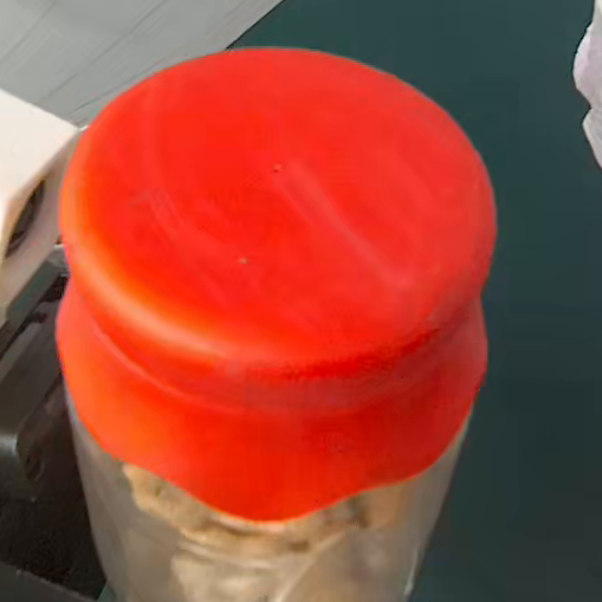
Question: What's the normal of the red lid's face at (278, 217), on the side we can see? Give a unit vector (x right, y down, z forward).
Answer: x=0.03, y=-0.59, z=-0.81

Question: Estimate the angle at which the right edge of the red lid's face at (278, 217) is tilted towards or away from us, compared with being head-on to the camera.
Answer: Away from us by 1 degree.

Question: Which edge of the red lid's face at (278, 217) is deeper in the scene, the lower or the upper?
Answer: The upper edge.

